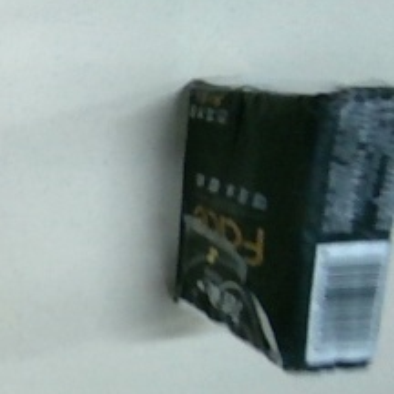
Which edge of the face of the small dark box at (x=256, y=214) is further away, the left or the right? Left
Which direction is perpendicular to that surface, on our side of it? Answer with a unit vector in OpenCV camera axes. [-0.82, 0.07, -0.56]
